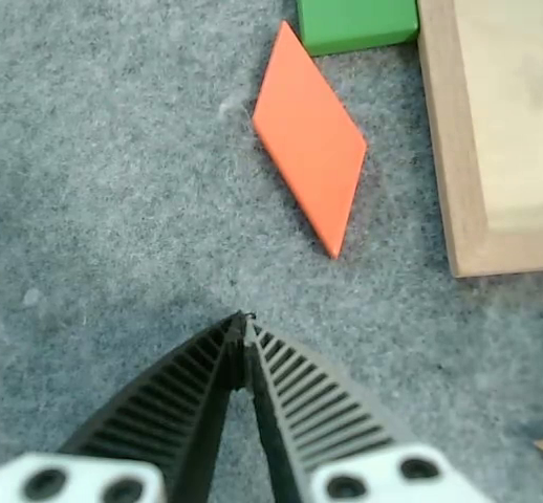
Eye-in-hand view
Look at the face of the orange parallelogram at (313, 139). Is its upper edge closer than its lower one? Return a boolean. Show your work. Normal (right, down, forward): (-0.10, -0.16, -0.98)
Result: false
